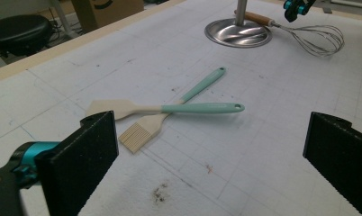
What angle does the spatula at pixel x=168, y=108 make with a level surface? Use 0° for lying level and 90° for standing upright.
7 degrees.
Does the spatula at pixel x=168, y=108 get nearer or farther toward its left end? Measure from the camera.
Farther.
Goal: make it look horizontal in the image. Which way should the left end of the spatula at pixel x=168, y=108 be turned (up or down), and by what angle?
0 degrees.
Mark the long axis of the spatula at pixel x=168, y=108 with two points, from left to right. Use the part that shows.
x=86, y=108 and x=244, y=108
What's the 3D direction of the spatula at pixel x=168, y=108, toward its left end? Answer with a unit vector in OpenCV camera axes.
[-0.97, 0.00, 0.23]
